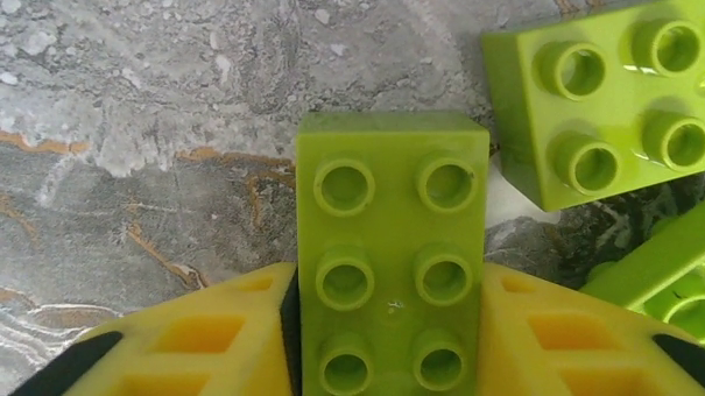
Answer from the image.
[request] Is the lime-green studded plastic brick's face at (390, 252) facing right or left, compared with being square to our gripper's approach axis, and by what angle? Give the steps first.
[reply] Normal (right, down, forward): x=-0.02, y=0.35, z=-0.94
Fingers: x=0.06, y=-0.58, z=0.81
Result: Right by 3 deg.
